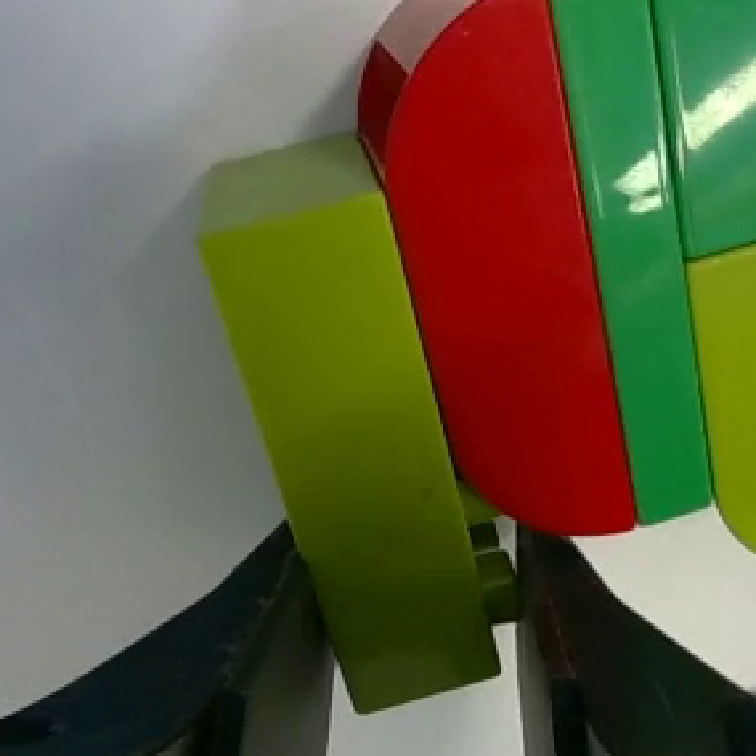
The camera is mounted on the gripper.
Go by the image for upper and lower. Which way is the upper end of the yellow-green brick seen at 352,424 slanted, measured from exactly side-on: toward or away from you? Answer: toward
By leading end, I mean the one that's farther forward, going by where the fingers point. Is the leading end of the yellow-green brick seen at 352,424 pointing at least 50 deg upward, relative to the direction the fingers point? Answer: yes
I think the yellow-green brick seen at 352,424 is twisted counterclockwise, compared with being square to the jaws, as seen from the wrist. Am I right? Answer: yes
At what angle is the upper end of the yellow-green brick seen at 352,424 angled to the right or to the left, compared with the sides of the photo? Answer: 17 deg left
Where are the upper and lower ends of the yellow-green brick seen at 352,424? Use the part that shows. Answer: 268,152 and 437,694
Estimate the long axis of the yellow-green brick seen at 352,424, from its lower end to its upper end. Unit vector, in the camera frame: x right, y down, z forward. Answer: [-0.25, -0.88, -0.41]
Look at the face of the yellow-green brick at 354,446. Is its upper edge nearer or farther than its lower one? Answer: nearer
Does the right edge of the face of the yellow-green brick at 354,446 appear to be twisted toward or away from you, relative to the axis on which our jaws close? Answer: away
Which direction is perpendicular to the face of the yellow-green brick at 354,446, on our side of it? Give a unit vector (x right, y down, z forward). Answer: [0.08, 0.40, -0.91]
